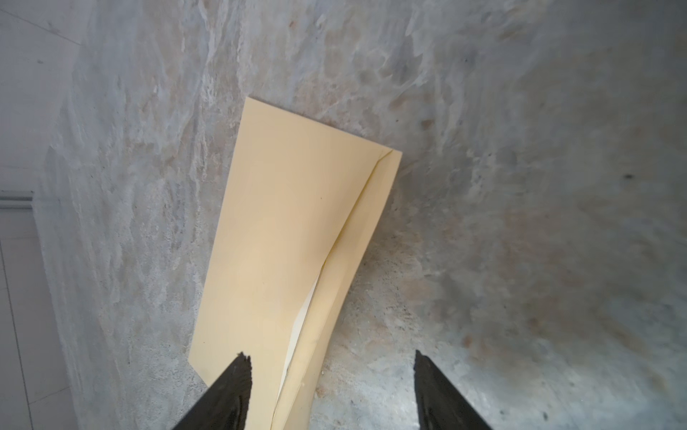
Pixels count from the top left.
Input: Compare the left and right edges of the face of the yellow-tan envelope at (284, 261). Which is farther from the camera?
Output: the left edge
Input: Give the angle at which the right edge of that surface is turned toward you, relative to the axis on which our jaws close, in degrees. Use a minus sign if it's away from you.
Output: 31
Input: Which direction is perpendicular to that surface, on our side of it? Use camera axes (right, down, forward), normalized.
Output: x=-0.46, y=0.01, z=-0.89
